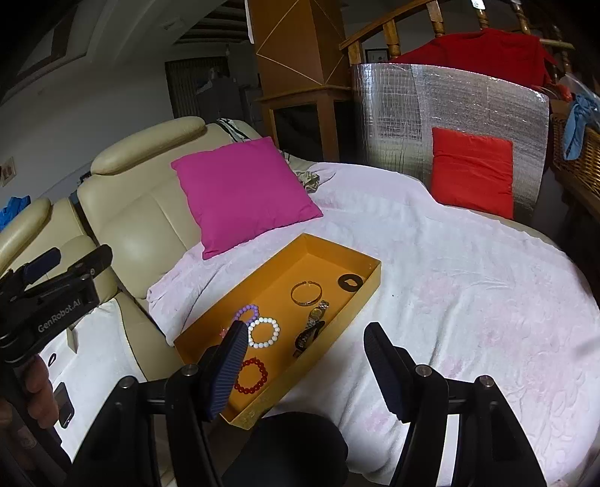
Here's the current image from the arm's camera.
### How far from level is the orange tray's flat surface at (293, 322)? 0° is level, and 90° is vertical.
5°

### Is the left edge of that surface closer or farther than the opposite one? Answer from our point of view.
Farther

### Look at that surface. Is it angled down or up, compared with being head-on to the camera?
Up

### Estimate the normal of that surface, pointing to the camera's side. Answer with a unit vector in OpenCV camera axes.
[-0.22, -0.79, -0.57]

